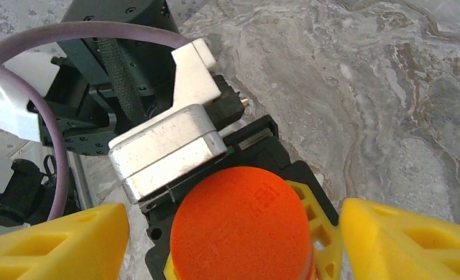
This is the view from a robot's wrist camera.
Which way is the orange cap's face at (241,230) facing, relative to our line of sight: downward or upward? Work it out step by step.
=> Normal (right, down, forward): [-0.17, -0.59, -0.79]
Result: Upward.
